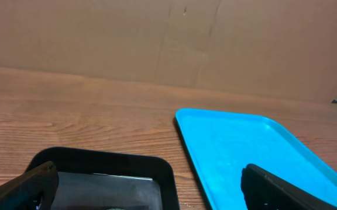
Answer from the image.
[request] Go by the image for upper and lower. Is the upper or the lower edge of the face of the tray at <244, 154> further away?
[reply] the upper edge
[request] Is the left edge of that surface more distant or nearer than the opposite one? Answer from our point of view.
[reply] nearer
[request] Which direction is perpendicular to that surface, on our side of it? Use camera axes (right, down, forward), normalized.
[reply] x=0.23, y=-0.85, z=-0.48
